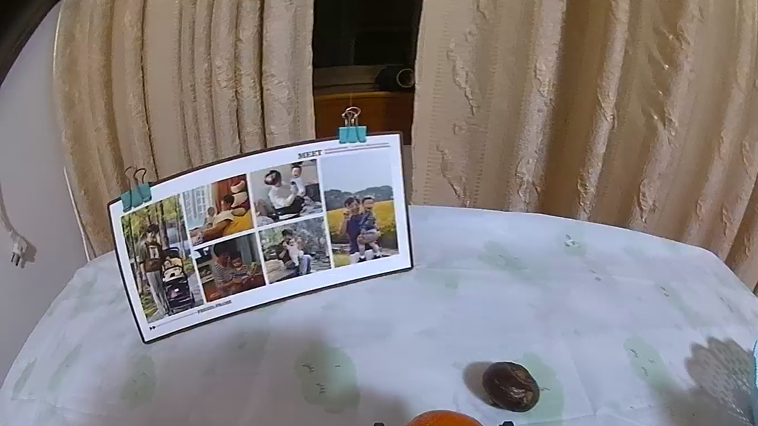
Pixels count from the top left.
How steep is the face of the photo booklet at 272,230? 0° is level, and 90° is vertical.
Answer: 72°.
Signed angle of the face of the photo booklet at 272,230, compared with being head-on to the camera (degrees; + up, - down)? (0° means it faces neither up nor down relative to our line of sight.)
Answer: -5
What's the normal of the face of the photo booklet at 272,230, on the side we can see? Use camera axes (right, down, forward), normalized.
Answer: x=0.29, y=0.06, z=-0.96
